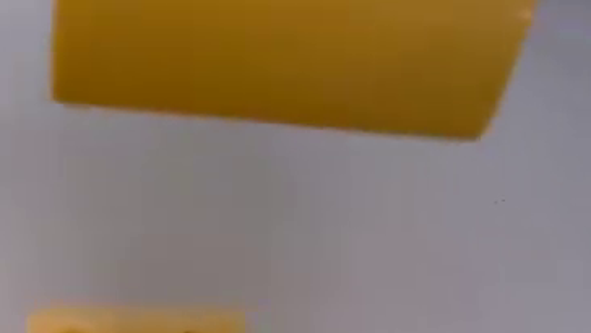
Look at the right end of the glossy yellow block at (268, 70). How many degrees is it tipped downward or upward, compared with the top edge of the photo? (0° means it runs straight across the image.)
Down by 2°

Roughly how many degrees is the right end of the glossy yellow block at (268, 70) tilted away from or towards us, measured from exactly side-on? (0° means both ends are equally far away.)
Away by 2°

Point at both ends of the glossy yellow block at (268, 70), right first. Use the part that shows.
(512, 78) and (54, 63)

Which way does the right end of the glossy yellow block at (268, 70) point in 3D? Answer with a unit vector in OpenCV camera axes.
[0.99, 0.10, 0.09]

